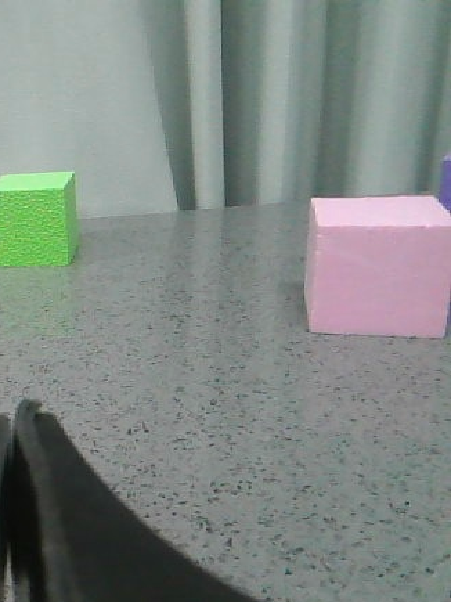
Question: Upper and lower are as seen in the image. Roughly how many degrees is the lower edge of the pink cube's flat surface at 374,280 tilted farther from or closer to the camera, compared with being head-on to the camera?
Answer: farther by 20 deg

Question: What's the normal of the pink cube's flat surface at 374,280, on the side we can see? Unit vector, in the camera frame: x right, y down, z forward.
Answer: x=-0.05, y=0.36, z=-0.93

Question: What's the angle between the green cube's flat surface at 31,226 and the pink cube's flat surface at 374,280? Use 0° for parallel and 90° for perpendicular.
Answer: 8 deg

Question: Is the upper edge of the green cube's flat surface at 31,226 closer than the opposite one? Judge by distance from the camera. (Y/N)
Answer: Y

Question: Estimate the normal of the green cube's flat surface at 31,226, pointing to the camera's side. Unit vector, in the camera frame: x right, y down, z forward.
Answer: x=0.08, y=0.39, z=-0.92

